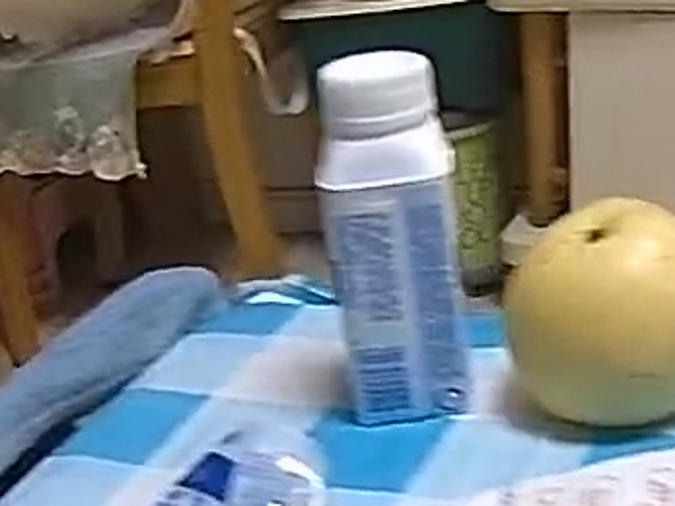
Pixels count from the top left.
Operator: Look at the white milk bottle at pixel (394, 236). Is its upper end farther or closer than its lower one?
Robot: closer
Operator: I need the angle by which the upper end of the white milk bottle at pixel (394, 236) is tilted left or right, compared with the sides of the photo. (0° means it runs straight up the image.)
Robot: left by 6°
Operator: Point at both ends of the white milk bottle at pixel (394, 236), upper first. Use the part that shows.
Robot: (375, 51) and (416, 422)
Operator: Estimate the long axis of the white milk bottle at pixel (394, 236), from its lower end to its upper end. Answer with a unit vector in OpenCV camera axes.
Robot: (-0.13, -0.95, -0.30)
